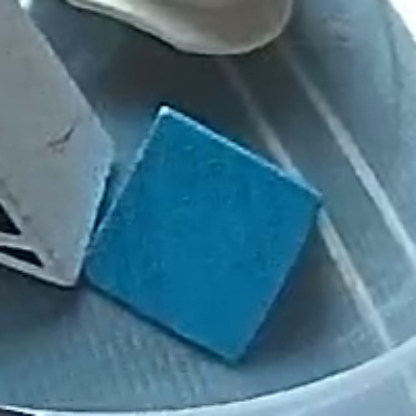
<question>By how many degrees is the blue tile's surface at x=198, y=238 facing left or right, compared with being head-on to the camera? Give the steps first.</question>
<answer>Normal (right, down, forward): [0.00, 0.03, -1.00]
Result: 0 degrees</answer>
